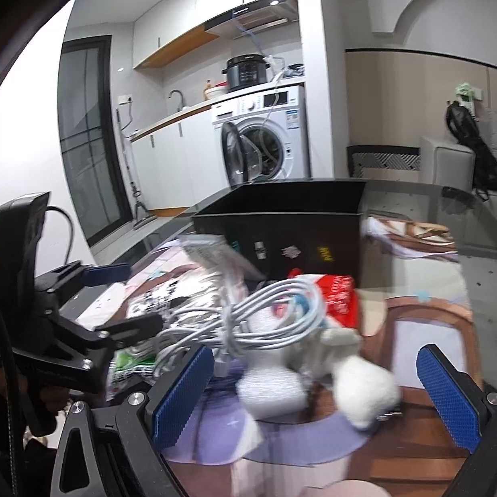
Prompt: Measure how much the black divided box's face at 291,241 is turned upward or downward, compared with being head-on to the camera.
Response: down by 28 deg

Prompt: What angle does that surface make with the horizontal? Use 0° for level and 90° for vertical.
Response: 89 deg

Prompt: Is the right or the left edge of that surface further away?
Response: left

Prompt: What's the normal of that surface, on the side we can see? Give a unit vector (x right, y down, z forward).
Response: (-0.46, 0.47, -0.75)

